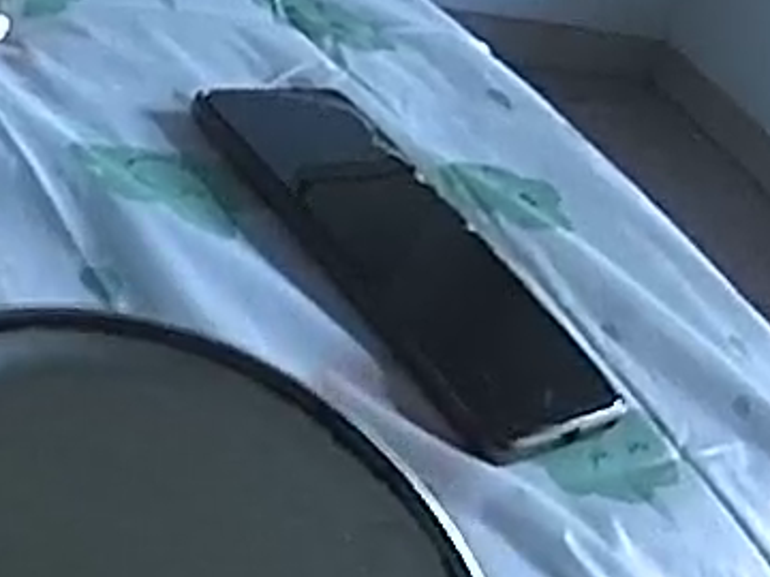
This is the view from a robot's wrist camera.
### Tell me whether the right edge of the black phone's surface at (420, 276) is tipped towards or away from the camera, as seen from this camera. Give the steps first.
Normal (right, down, forward): x=0.45, y=-0.73, z=-0.51
Result: Away

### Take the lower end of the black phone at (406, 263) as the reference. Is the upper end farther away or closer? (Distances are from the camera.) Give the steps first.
Ends: upper (221, 71); lower (578, 463)
Axis, lower to upper (right, down, forward): x=-0.62, y=-0.67, z=0.41
Result: Farther away

